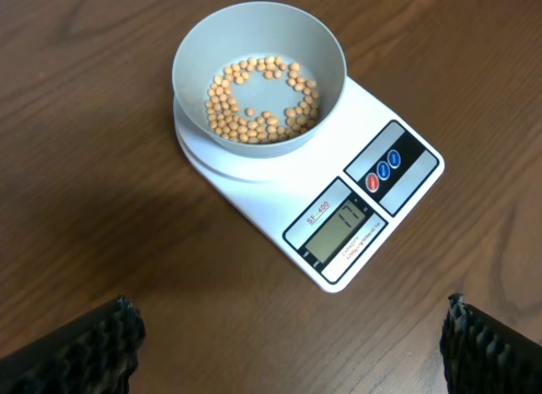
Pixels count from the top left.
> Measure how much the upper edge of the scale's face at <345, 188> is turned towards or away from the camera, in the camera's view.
away by 16°
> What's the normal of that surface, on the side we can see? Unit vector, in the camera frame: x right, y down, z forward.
(0.05, -0.25, -0.97)
